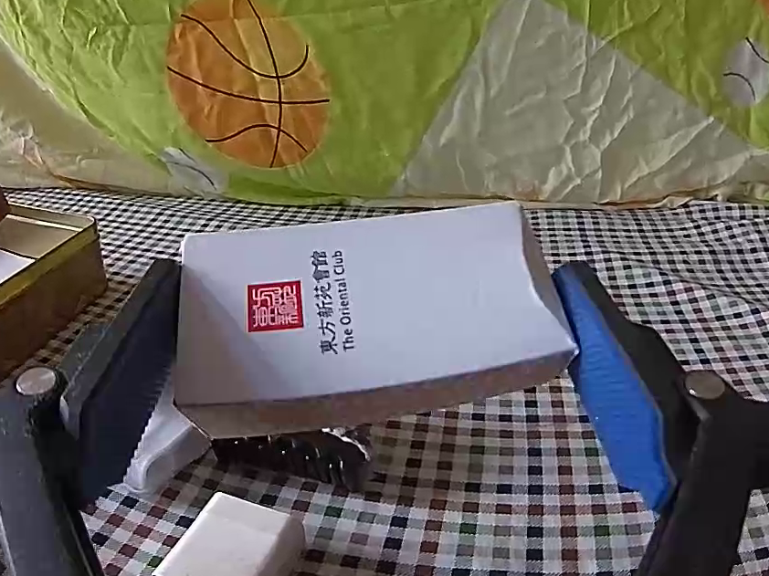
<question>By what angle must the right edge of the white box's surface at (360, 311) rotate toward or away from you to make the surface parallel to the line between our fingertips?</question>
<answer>turn it away from me by 3°</answer>
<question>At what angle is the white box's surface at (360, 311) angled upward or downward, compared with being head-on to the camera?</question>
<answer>upward by 26°</answer>
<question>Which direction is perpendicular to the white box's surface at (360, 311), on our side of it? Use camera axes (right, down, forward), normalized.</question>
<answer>[-0.02, -0.48, -0.88]</answer>
